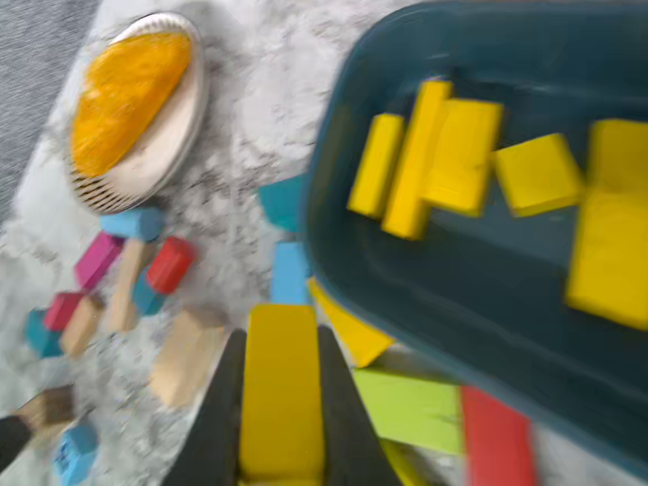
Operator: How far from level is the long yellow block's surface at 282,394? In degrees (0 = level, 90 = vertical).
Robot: 47°.
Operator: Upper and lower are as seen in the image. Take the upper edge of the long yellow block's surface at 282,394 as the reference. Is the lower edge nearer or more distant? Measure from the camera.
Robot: Nearer.
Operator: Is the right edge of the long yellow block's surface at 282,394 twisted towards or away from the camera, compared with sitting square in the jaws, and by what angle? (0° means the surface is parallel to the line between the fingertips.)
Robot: Away by 3°.
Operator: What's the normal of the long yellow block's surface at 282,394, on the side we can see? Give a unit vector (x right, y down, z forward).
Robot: [0.12, -0.64, -0.76]
